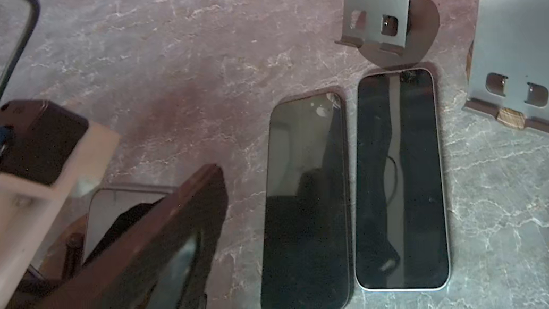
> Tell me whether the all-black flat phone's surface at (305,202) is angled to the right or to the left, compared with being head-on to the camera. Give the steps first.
Normal (right, down, forward): (-0.51, -0.15, -0.85)
Result: Left.
